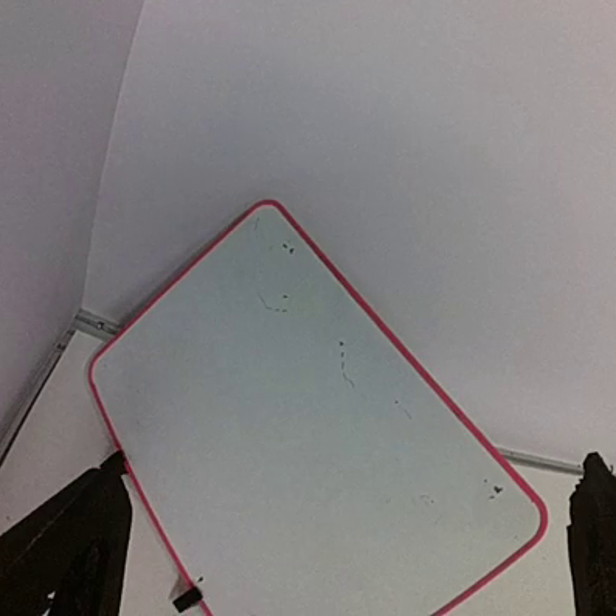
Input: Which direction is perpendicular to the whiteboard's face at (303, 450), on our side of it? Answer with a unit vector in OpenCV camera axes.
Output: x=-0.44, y=-0.27, z=-0.86
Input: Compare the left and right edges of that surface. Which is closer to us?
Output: Right.
